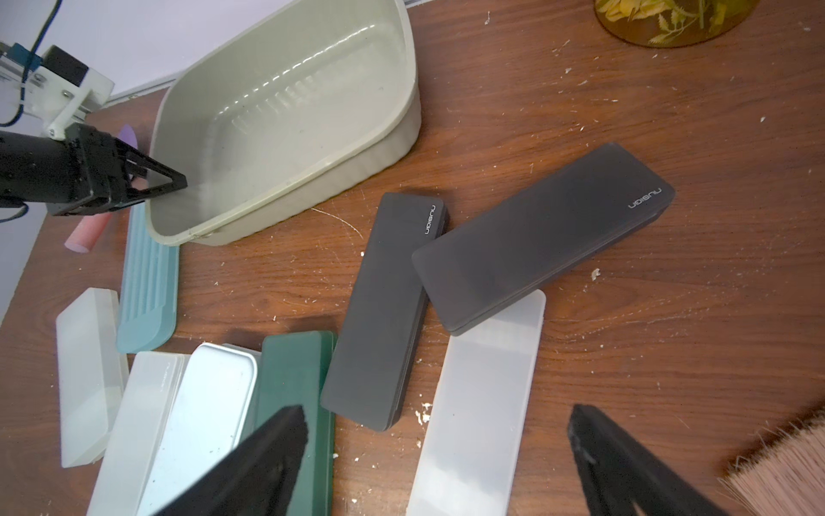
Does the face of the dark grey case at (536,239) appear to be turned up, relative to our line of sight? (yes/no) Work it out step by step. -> Normal (right, down, forward): (-0.26, -0.38, -0.89)
Result: Yes.
